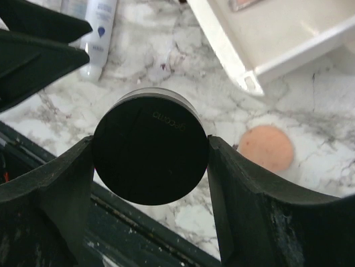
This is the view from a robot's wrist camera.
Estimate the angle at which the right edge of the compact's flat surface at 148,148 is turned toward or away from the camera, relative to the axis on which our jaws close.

2° toward the camera

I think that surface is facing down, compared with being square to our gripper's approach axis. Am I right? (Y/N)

N

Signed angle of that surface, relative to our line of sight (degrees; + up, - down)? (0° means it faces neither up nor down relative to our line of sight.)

-22

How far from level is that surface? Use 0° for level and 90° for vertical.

30°

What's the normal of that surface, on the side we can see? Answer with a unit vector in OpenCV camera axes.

x=0.00, y=0.32, z=-0.95

